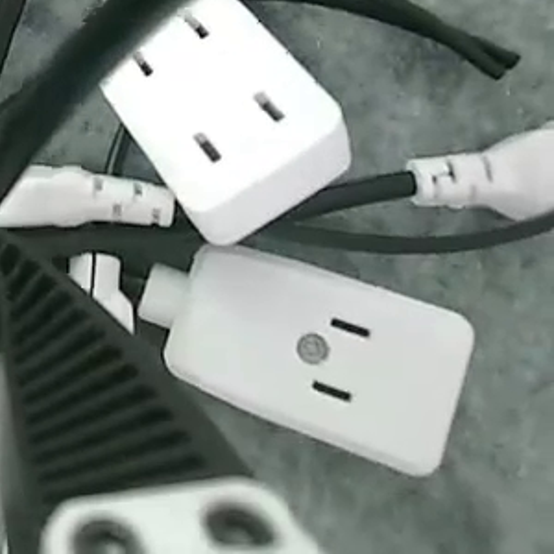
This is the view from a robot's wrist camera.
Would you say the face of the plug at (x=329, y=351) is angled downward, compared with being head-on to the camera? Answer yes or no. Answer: yes
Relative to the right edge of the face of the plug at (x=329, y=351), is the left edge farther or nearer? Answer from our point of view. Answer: nearer
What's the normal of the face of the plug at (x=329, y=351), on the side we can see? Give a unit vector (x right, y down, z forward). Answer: x=0.24, y=0.07, z=-0.97
